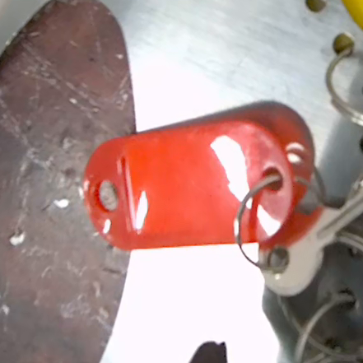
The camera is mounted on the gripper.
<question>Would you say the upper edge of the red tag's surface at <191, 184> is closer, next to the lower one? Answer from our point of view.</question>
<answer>Yes.</answer>
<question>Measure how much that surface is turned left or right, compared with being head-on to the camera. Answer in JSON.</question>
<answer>{"direction": "left", "degrees": 32}</answer>
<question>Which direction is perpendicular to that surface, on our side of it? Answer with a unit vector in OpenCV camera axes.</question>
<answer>x=-0.53, y=0.21, z=-0.82</answer>
